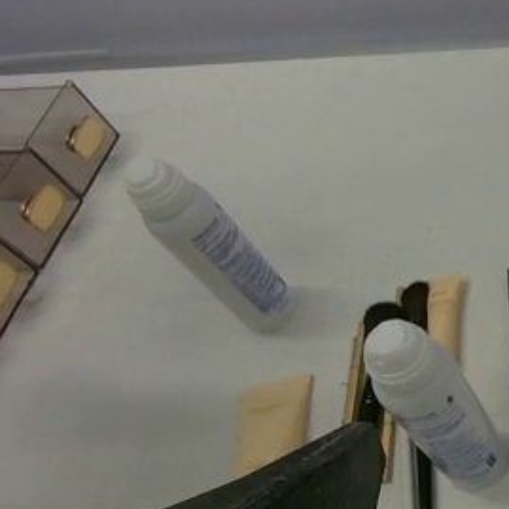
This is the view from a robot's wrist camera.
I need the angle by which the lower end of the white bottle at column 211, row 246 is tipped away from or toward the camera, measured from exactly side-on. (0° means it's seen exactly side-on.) Away by 37 degrees.
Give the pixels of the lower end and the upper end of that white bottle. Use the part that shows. column 286, row 323 and column 129, row 161
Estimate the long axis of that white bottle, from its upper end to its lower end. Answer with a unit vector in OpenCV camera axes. x=0.50, y=0.60, z=0.63
